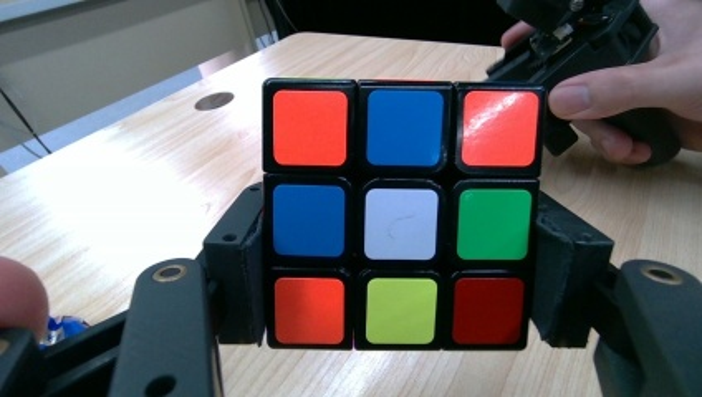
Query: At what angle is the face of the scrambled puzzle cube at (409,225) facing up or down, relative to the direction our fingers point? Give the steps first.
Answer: Normal (right, down, forward): [-0.01, 0.08, -1.00]
Fingers: [0.00, -0.30, 0.95]
Result: 13 degrees up.
